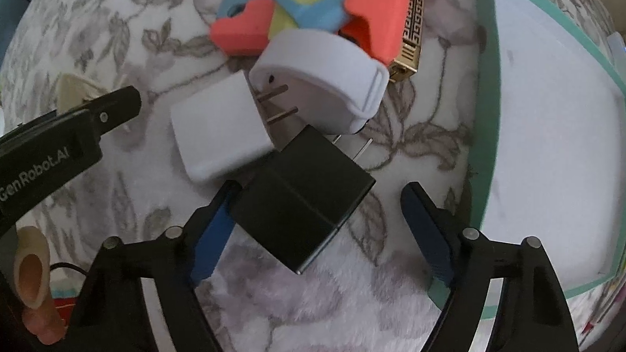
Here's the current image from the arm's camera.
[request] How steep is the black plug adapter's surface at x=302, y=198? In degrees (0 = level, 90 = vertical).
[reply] 7 degrees
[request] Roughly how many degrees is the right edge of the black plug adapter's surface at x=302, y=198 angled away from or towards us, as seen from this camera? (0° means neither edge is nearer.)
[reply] 0 degrees
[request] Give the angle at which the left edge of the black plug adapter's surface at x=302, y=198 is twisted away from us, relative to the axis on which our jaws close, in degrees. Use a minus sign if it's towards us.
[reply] -4
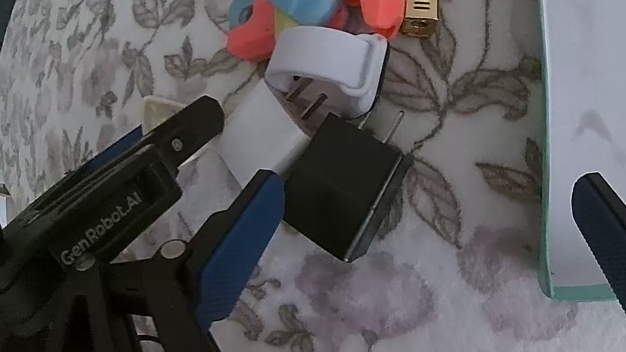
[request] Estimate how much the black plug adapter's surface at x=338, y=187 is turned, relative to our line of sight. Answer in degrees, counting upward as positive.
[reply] 1
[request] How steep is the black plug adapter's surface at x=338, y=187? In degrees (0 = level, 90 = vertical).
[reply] 6 degrees
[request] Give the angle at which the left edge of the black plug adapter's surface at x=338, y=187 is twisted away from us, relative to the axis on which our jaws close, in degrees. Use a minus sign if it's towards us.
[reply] 5
